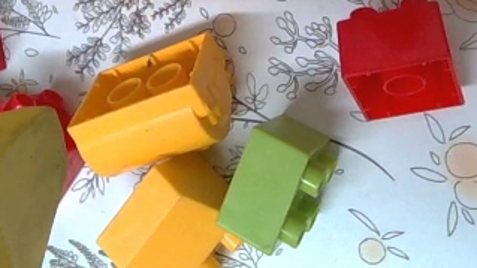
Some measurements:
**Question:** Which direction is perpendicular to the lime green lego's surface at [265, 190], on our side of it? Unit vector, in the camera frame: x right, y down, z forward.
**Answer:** [-0.33, 0.14, -0.93]

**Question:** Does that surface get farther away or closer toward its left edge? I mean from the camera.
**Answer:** Farther away.

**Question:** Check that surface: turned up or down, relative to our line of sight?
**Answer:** Down.

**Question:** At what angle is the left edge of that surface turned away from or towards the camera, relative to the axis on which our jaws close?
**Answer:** Away by 16°.

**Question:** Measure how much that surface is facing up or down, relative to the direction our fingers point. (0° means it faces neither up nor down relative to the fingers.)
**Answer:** Up by 38°.

